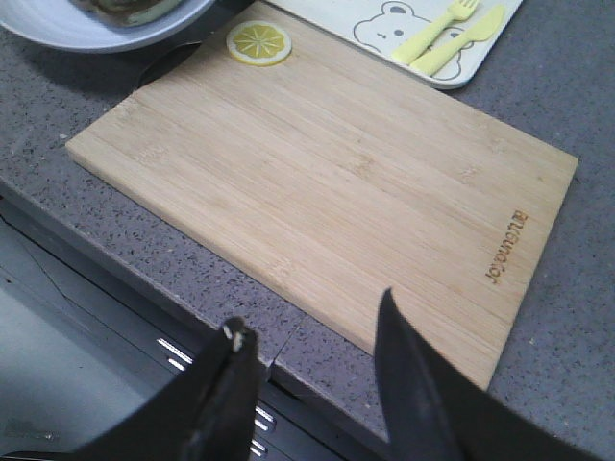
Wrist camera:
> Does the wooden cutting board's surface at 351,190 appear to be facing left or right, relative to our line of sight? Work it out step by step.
Normal (right, down, forward): [0.11, -0.52, -0.85]
Result: right
